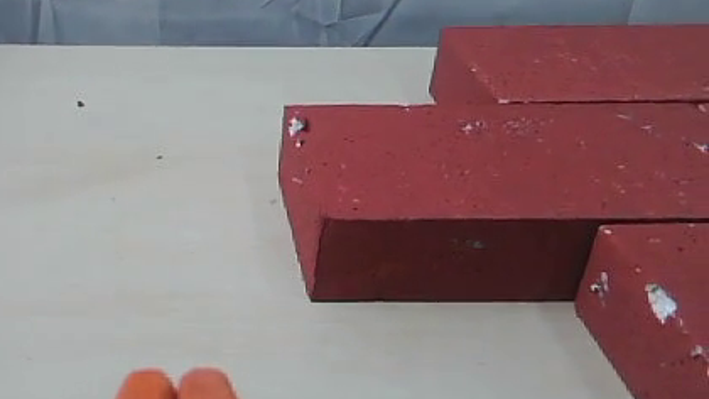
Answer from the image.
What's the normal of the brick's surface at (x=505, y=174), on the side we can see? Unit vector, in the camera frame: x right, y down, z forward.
x=0.13, y=-0.84, z=-0.53
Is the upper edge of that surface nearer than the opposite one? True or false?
False.
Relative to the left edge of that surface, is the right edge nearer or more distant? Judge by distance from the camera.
More distant.
